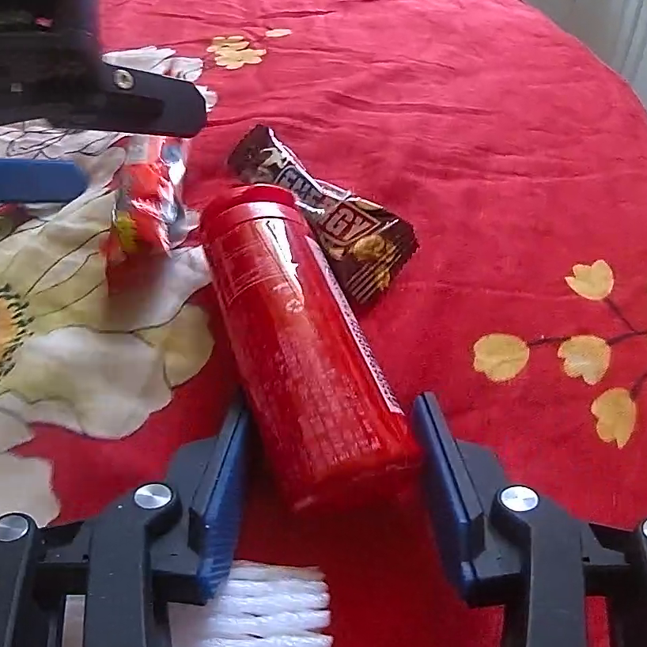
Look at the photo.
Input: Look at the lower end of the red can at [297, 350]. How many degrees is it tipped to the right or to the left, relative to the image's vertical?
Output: right by 21°
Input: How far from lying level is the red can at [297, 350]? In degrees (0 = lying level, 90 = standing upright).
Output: 5°
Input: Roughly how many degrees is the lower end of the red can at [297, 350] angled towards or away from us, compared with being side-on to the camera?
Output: towards by 28°
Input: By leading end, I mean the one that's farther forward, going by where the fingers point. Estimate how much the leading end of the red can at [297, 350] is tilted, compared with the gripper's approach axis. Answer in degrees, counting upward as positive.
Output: 43
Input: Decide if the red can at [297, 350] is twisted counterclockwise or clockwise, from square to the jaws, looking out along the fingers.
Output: CCW
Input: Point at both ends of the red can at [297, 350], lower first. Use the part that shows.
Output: [362, 509] and [236, 189]
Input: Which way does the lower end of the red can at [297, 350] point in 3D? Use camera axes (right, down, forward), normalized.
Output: (0.35, 0.82, -0.45)
